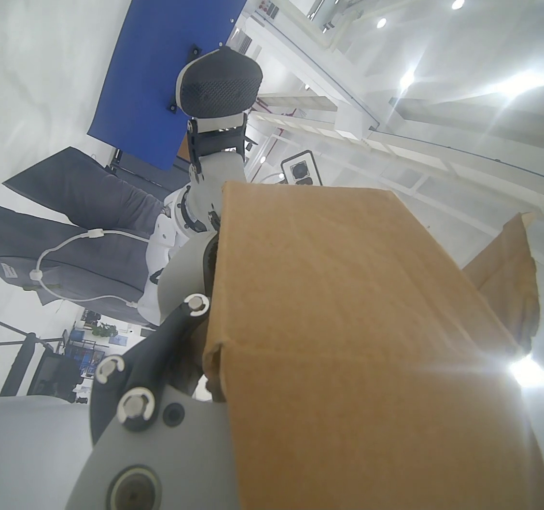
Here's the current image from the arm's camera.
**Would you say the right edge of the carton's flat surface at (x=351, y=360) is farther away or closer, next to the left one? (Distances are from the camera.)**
farther away

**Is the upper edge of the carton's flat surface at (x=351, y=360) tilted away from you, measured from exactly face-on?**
yes

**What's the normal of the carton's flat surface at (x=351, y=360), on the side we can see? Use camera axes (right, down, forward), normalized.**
[0.17, -0.64, -0.75]

